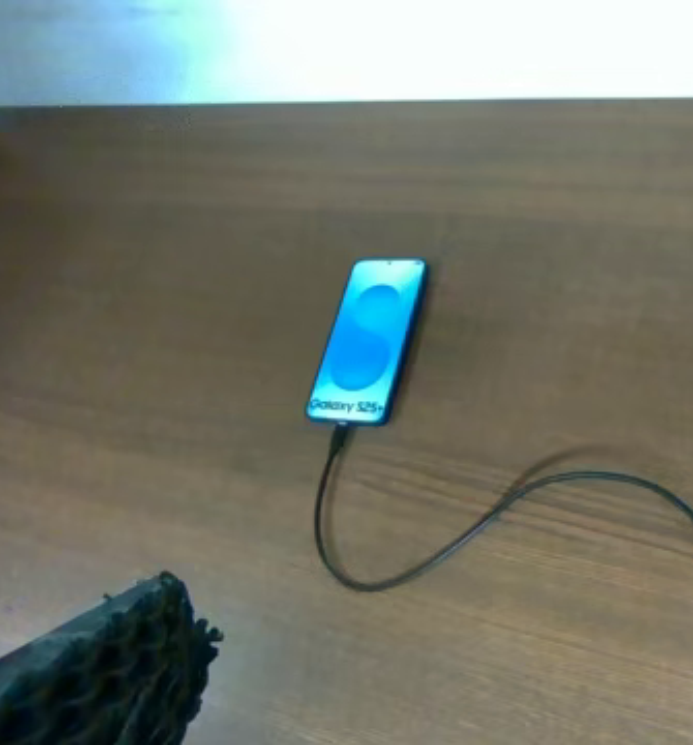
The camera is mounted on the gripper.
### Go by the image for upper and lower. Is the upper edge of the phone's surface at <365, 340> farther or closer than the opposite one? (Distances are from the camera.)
farther

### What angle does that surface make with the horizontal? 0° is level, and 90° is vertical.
1°

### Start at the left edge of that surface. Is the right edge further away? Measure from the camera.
no

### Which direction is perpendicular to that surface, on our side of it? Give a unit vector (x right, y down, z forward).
(-0.46, -0.45, -0.77)

